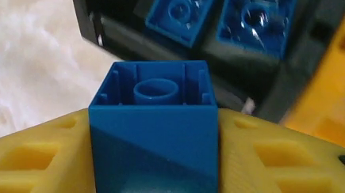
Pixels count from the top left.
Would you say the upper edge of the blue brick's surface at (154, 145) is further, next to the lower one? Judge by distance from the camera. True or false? False.
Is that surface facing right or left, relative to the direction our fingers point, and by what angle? 4° left.
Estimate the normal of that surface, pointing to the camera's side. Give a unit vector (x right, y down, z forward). [-0.02, 0.40, -0.92]
